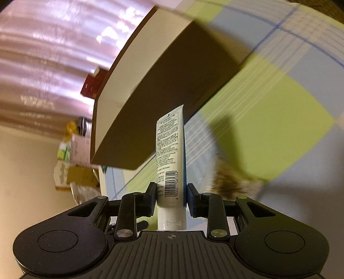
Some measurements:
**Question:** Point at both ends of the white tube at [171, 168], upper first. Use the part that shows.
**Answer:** [169, 105] and [173, 230]

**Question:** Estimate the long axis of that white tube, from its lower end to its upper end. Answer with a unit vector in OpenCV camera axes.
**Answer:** (-0.03, -0.94, 0.34)

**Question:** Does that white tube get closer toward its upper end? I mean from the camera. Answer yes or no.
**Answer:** no

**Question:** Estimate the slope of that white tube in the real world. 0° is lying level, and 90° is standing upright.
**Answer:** 1°

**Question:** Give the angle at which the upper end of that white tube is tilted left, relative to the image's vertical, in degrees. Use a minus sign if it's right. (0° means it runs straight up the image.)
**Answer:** 2

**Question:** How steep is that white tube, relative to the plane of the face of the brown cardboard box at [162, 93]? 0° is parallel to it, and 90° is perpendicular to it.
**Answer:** 70°

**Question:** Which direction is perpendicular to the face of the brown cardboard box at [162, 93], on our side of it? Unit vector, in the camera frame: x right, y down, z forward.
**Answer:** (0.26, 0.79, -0.56)

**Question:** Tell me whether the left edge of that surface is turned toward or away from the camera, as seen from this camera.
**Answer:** toward

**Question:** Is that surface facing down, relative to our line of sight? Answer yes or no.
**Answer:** yes

